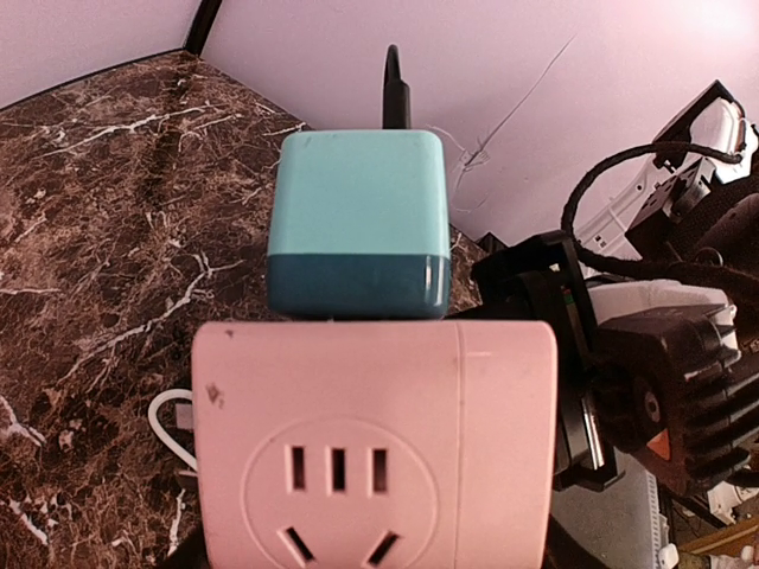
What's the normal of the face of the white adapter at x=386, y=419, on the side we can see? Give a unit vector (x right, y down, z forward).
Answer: x=-0.01, y=-0.14, z=-0.99
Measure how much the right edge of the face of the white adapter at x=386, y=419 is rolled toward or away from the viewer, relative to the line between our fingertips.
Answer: Toward by 1°
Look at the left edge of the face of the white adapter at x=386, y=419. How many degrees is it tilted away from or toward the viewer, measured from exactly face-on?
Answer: 0°
